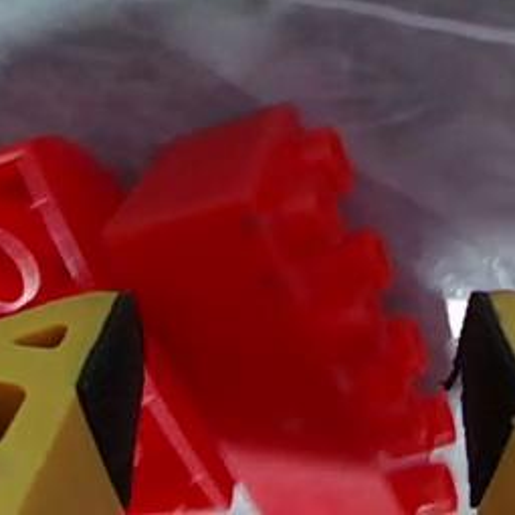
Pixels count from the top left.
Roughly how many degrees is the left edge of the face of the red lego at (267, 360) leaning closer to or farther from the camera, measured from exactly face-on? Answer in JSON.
{"direction": "farther", "degrees": 10}

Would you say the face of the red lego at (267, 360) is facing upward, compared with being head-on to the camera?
no

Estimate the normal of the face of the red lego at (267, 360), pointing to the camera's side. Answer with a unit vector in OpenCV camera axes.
[-0.15, 0.48, -0.86]

